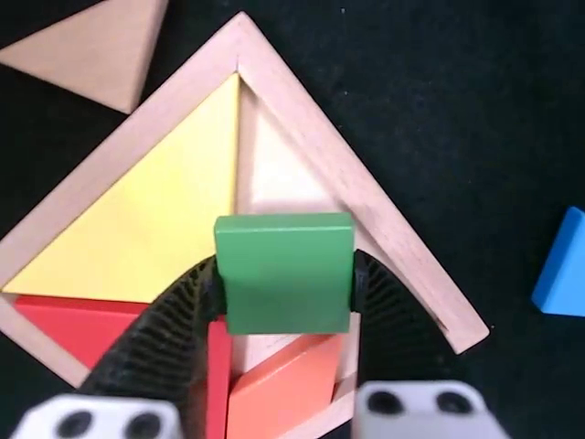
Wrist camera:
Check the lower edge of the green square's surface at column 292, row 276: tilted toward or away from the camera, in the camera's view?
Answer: Away from the camera
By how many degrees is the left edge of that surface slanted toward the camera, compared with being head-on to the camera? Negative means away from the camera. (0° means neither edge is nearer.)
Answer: 0
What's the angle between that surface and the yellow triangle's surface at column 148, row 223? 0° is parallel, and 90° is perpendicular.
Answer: 4°
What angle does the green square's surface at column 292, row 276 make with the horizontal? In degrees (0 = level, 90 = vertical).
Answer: 3°
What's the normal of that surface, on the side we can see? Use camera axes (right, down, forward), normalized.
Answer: (0.00, 0.42, -0.91)
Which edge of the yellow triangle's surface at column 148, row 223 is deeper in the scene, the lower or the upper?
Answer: The lower edge
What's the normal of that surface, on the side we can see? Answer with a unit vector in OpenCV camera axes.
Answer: (0.05, 0.37, -0.93)
